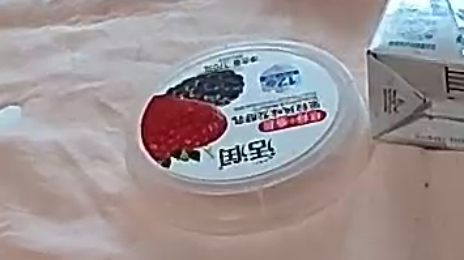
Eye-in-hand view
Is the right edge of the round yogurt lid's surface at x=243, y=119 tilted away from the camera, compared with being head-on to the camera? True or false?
False.
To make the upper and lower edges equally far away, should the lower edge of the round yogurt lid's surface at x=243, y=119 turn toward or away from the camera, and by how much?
Turn it away from the camera by 50 deg.
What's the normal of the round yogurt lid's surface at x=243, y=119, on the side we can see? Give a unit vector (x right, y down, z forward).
(-0.19, -0.75, -0.64)
